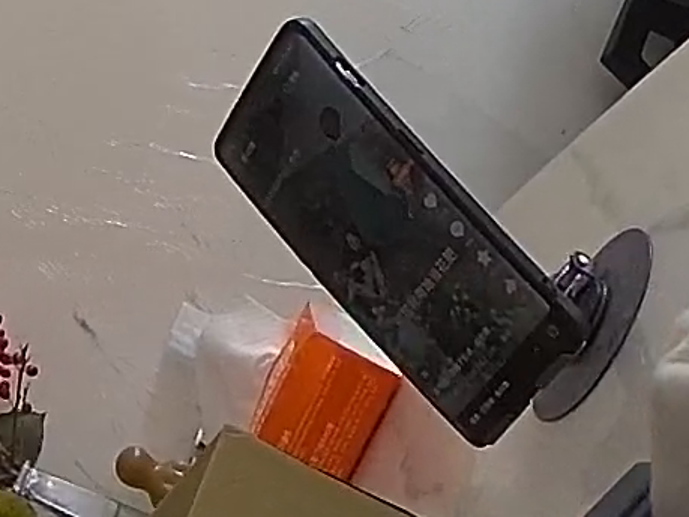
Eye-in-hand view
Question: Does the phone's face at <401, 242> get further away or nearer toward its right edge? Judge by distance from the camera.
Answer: nearer

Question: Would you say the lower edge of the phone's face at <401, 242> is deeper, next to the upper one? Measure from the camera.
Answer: yes

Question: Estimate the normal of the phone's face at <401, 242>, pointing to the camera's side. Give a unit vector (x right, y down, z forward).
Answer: (-0.58, 0.30, -0.76)

